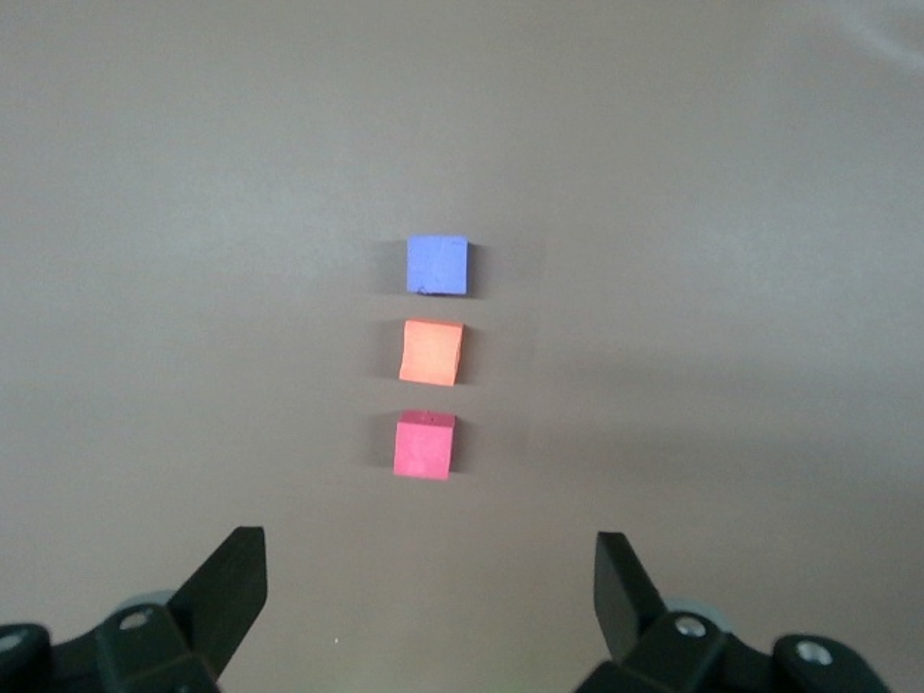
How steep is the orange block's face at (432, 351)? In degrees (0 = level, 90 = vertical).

1°.

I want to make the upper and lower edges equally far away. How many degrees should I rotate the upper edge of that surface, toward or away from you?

Turn it away from me by 5°.

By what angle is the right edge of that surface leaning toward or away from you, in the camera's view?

Toward by 4°.

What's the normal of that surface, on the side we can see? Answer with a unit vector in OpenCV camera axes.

(-0.02, 0.09, -1.00)

